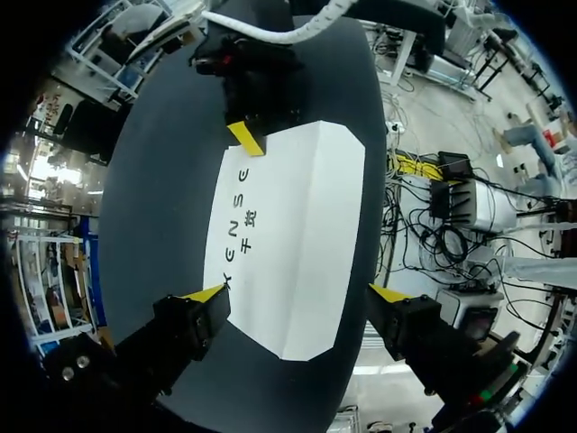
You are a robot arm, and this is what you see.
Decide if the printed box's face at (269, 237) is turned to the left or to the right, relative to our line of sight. Left.
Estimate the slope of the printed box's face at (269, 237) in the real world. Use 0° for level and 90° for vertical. 27°.
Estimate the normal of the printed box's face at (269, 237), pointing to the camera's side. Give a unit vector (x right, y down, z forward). [-0.62, -0.18, -0.77]
